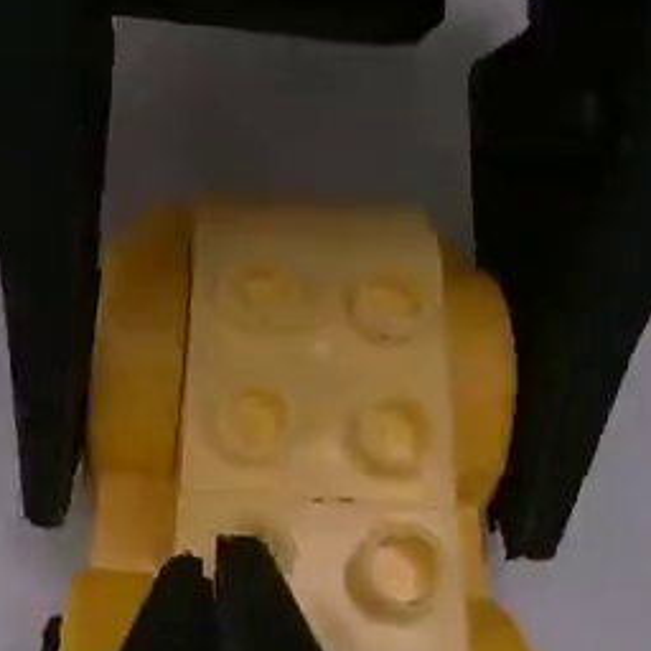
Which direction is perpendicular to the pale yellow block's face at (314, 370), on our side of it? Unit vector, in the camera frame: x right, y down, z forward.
[0.18, -0.39, -0.90]
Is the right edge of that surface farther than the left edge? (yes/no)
yes
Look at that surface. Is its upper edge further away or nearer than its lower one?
further away
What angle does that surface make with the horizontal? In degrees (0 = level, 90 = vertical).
2 deg
